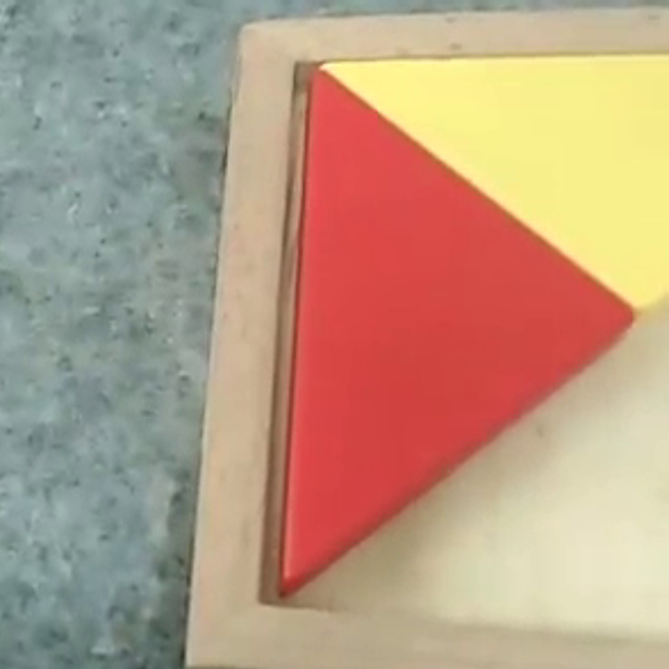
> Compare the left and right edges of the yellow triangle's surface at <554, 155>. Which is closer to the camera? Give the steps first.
Normal (right, down, forward): x=0.13, y=-0.48, z=-0.87
Result: Left.
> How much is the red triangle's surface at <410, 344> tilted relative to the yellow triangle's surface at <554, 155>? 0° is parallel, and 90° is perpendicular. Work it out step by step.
Normal (right, down, forward): x=0.13, y=-0.50, z=-0.86
Other normal: x=0.13, y=-0.48, z=-0.87
Result: 1 deg.
